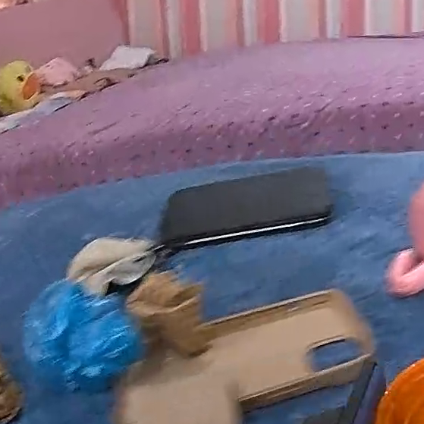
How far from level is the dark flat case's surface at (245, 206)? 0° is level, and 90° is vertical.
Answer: 9 degrees.
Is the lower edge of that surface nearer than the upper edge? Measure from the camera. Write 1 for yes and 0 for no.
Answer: 1
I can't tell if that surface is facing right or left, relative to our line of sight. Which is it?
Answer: Left.
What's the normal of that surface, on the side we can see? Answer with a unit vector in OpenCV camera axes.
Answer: (-0.25, -0.80, -0.55)
